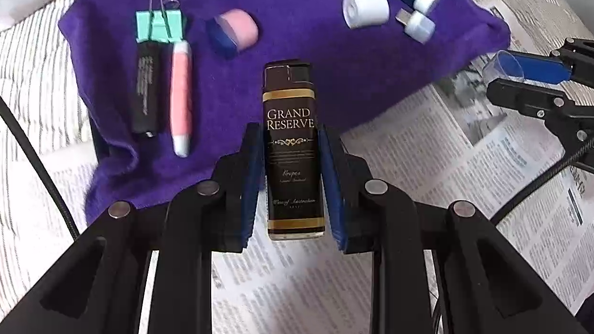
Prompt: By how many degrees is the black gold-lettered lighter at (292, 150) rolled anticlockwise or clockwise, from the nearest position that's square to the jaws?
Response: Anticlockwise by 4 degrees.

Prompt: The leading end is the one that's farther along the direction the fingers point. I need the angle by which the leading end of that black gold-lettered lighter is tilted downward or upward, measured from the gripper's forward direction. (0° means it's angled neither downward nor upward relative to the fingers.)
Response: Up by 46 degrees.

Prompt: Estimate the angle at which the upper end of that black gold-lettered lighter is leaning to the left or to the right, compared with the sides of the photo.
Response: Left by 3 degrees.

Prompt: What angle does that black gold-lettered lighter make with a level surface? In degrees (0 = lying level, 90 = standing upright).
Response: 5 degrees.

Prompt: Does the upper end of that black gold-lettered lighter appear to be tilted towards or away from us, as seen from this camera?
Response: Away.

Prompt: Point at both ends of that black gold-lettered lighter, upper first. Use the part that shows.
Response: (287, 60) and (297, 239)

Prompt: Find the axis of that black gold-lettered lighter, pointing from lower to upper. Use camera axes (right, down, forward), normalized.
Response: (-0.05, -0.99, 0.13)

